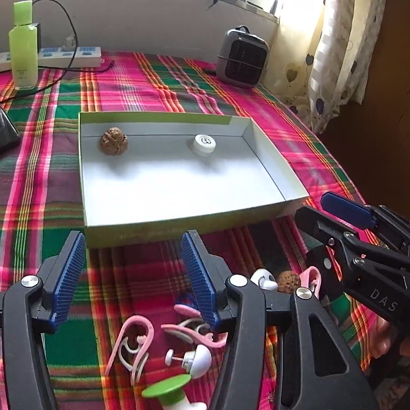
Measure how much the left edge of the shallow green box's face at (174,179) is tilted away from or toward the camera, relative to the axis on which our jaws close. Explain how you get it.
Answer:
Normal (right, down, forward): (0.36, -0.57, -0.74)
Line between the fingertips: (0.95, -0.01, 0.32)
Result: 7° toward the camera
